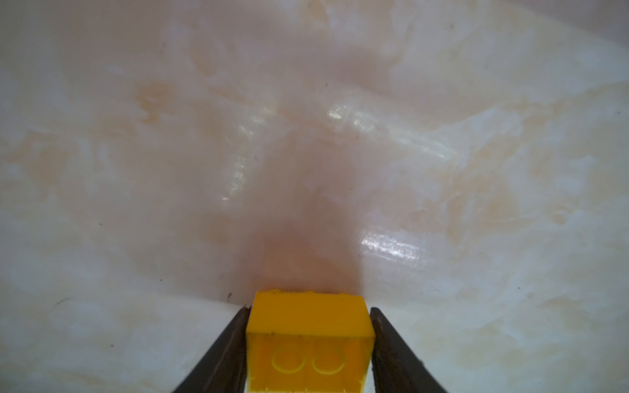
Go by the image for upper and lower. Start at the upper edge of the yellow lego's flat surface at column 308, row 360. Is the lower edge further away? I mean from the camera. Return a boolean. True
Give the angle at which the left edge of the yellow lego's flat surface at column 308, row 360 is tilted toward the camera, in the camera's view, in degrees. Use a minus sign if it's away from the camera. 2
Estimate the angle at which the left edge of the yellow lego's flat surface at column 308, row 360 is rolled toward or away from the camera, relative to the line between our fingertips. Toward by 1 degree.
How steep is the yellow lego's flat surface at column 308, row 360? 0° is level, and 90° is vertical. 13 degrees.
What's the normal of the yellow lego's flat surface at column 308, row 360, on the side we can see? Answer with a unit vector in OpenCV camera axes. x=0.05, y=0.14, z=-0.99
